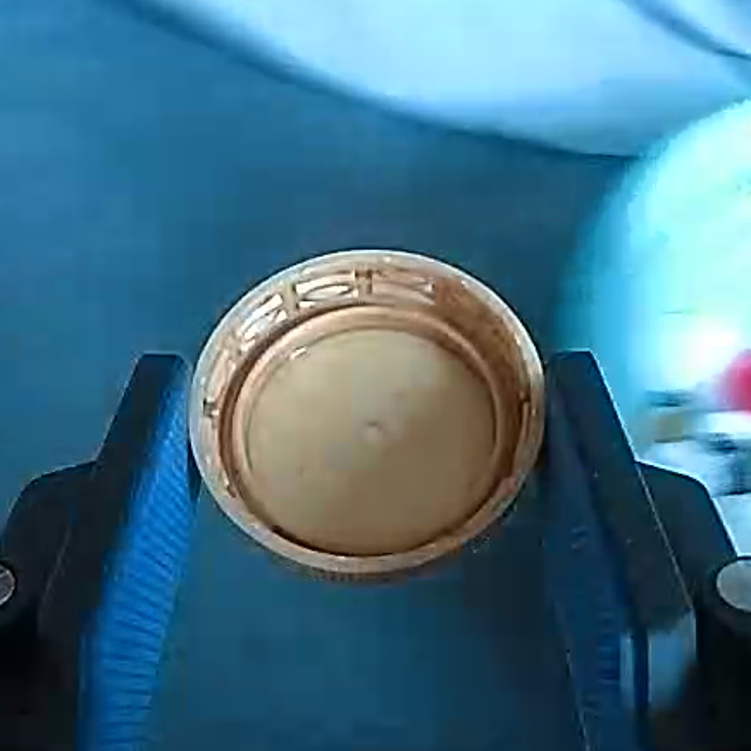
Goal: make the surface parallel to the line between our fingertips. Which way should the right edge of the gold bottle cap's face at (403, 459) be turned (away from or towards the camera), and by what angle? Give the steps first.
Normal (right, down, forward): (0.05, -0.33, -0.94)
Line between the fingertips: (1.00, 0.00, 0.04)
Result: Turn it 1 deg towards the camera.
